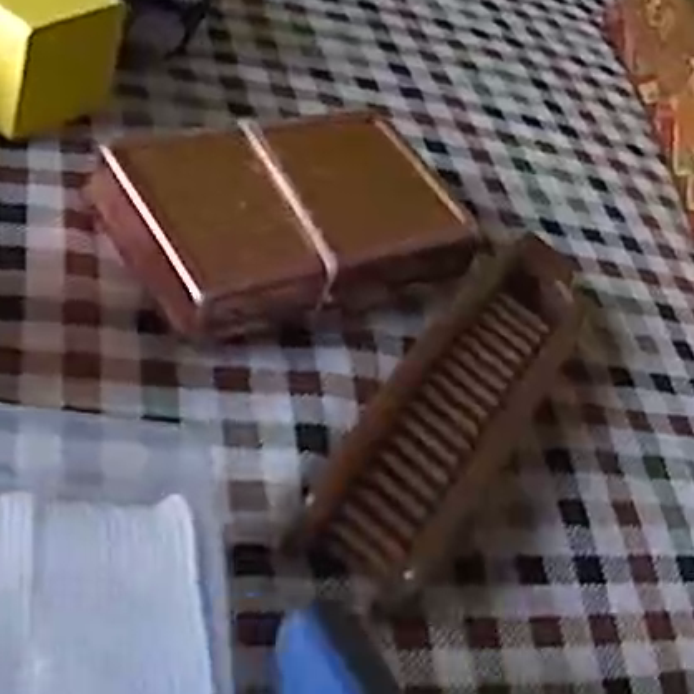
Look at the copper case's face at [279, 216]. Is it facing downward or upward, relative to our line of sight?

Up

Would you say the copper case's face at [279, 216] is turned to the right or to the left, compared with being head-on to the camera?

Right

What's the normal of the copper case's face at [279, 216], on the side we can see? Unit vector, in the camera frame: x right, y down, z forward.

x=0.40, y=-0.55, z=-0.73

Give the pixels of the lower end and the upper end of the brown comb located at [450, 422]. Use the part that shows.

[337, 589] and [552, 249]

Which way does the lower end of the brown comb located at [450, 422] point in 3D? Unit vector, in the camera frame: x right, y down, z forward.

x=-0.44, y=0.52, z=-0.73

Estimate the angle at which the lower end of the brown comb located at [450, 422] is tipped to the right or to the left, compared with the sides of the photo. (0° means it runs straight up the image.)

32° left

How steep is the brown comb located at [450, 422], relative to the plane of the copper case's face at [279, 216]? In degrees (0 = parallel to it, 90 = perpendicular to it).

4°

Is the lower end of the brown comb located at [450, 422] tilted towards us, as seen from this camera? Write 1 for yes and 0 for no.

1

